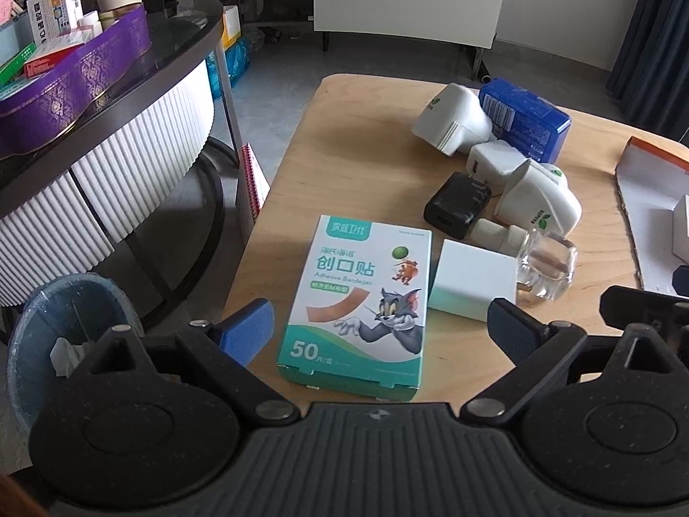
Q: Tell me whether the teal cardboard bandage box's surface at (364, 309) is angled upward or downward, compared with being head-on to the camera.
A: up
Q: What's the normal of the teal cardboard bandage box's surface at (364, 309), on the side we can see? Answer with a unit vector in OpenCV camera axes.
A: [-0.01, -0.58, -0.82]
